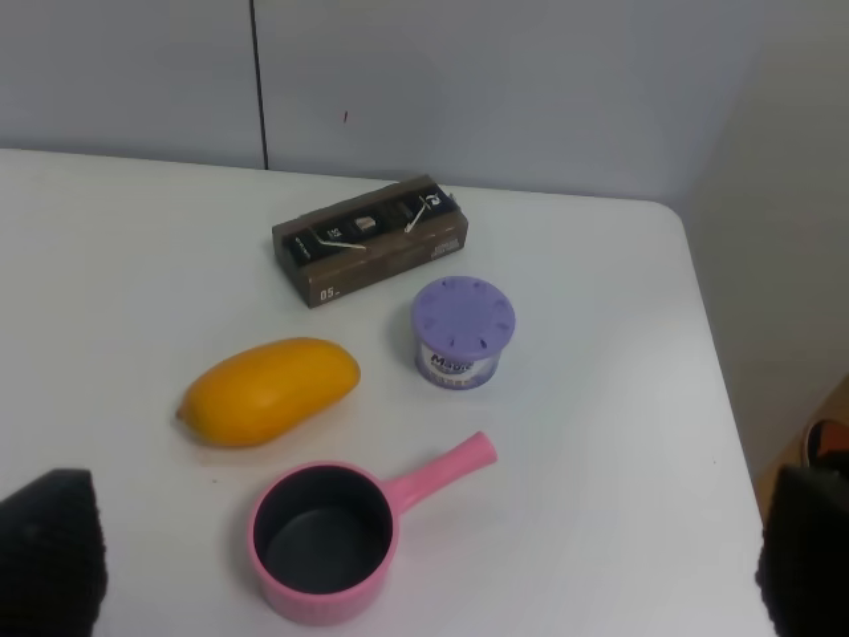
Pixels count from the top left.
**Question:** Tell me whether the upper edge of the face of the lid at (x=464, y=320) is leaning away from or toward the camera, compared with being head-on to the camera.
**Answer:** away

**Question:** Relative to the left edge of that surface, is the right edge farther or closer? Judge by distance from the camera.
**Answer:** farther

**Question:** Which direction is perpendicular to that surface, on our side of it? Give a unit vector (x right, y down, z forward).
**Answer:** x=0.08, y=-0.60, z=-0.80

